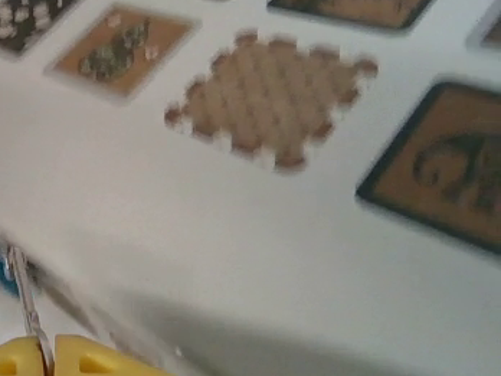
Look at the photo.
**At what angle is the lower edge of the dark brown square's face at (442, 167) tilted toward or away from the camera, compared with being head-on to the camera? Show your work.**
Normal (right, down, forward): x=-0.11, y=-0.60, z=-0.79
Result: Toward by 39 degrees

